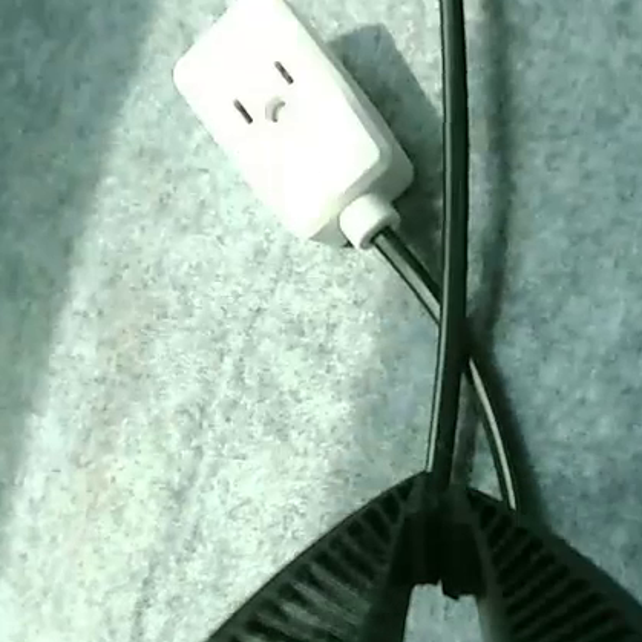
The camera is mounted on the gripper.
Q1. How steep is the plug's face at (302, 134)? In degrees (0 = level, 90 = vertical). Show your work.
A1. Normal (right, down, forward): (-0.43, 0.01, -0.90)
Up: (-0.59, -0.20, -0.78)
Result: 17°

